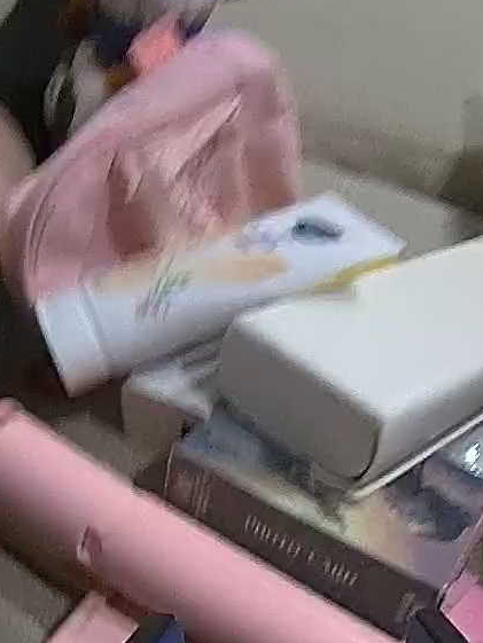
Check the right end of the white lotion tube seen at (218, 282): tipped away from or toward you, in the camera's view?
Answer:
away from me
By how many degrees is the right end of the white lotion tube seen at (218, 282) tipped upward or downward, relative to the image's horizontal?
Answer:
upward by 23°
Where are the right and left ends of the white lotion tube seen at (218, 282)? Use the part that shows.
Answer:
(389, 212) and (50, 357)
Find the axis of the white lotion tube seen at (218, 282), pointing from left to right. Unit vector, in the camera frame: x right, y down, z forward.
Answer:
(0.84, -0.38, 0.39)
